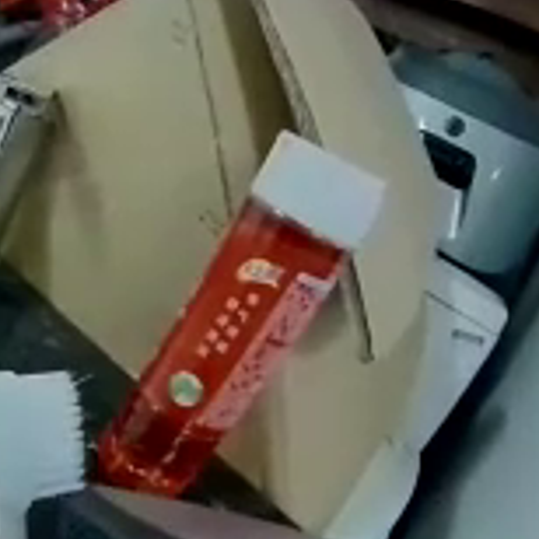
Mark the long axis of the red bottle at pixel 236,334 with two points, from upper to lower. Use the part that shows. 340,159 and 120,497
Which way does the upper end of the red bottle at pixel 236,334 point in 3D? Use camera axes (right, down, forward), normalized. (0.50, -0.84, -0.22)
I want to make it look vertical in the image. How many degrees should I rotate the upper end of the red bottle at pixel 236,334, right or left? Turn it 33 degrees left.
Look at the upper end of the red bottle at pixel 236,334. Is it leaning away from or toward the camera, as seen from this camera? Toward the camera.
